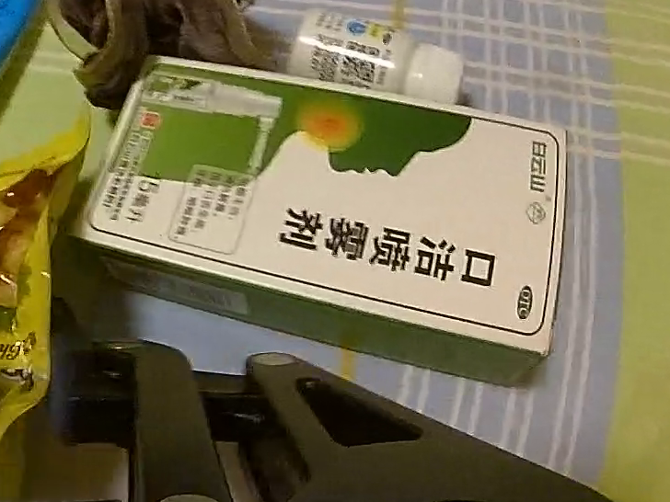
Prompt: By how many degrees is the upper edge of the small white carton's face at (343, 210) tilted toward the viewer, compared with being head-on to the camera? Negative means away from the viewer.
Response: -26

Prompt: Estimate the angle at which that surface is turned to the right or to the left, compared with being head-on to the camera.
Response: 2° right

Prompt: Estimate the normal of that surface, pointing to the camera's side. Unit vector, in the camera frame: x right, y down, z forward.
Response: (0.03, -0.38, -0.92)

